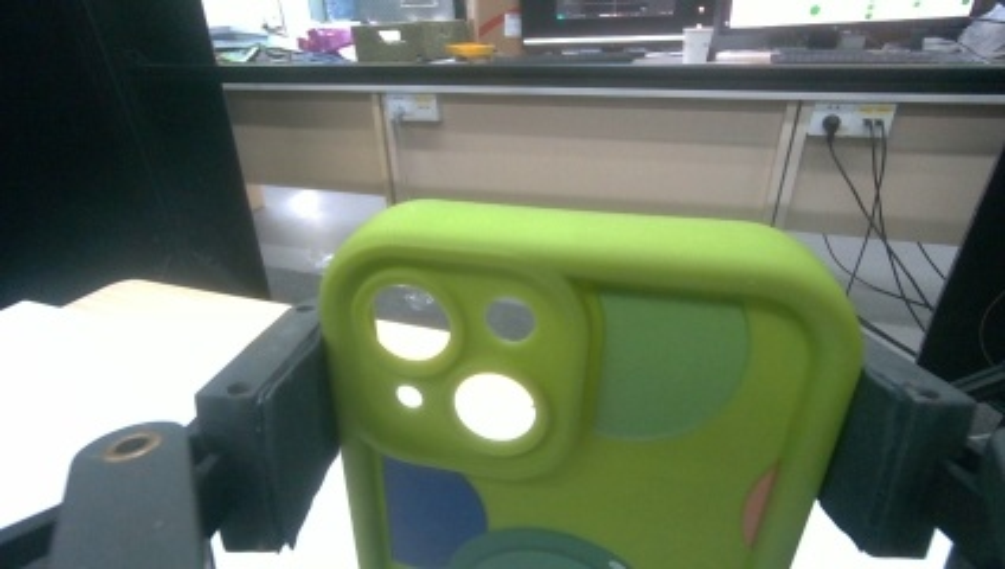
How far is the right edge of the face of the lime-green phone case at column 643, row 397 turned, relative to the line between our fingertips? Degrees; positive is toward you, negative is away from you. 10
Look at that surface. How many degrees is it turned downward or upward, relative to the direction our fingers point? 1 degree downward
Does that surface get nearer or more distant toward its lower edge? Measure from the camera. More distant
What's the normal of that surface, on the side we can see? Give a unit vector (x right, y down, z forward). (-0.16, 0.31, -0.94)
